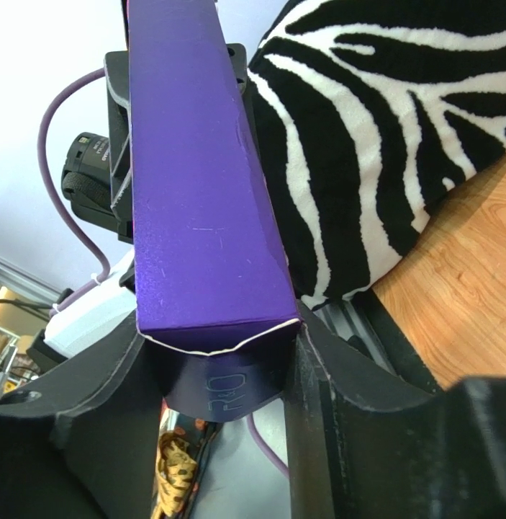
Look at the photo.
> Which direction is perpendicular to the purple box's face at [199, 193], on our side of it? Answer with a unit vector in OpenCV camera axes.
x=0.04, y=-0.55, z=-0.83
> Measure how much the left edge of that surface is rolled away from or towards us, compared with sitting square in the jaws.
0°
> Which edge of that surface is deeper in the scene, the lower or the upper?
The upper edge
